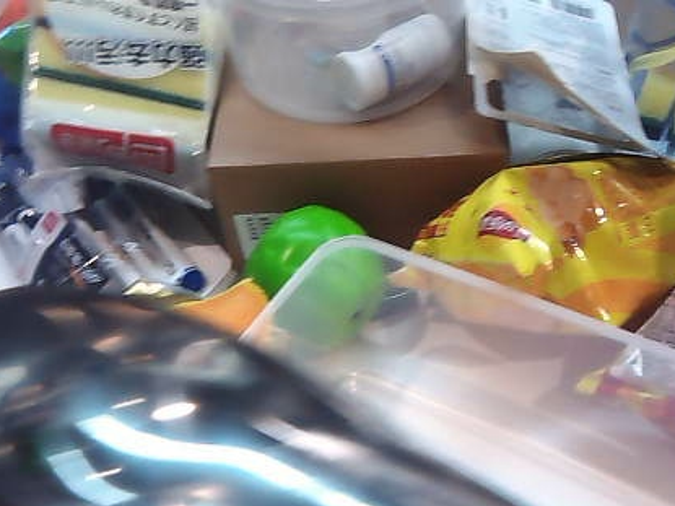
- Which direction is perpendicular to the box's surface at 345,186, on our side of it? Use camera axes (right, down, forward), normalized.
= x=-0.04, y=0.69, z=-0.72
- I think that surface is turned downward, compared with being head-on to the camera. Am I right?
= Yes
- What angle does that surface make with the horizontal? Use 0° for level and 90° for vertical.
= 88 degrees
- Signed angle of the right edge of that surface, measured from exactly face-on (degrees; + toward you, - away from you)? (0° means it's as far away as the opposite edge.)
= 2
